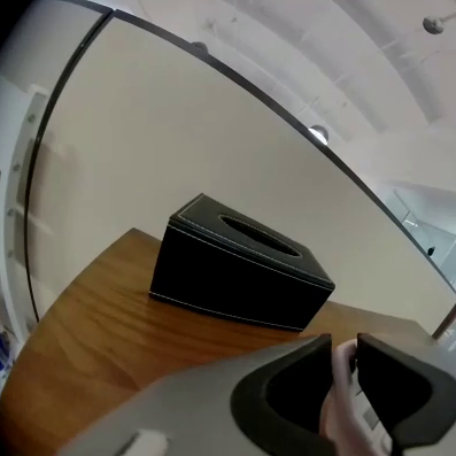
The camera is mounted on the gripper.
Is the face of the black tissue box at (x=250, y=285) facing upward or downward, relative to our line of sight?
Down.

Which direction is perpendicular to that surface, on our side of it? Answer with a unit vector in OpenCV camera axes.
[-0.08, 0.29, -0.95]

